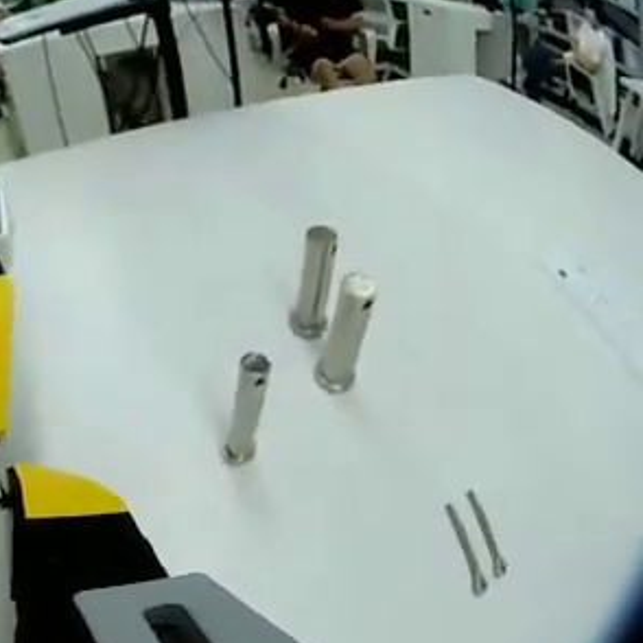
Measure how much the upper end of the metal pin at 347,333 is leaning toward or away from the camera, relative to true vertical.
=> away from the camera by 1°
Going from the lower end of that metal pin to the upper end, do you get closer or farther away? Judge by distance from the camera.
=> closer
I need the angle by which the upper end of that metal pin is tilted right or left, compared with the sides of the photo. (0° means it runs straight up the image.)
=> right by 16°
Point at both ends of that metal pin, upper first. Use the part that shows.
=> 361,274 and 328,391
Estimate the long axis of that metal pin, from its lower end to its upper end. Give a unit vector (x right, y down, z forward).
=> x=0.17, y=-0.75, z=-0.64
